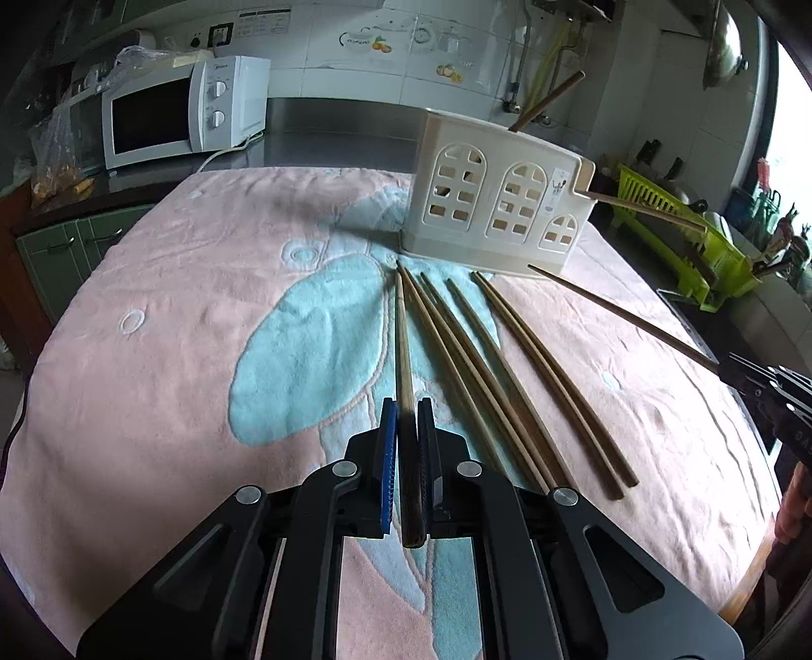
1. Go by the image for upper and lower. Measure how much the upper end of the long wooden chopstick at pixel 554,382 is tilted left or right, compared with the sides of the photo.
34 degrees left
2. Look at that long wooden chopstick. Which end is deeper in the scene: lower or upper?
Upper
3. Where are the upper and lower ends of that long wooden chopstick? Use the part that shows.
473,273 and 623,497
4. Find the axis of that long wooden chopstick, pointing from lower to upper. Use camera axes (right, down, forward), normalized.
(-0.34, -0.71, 0.62)
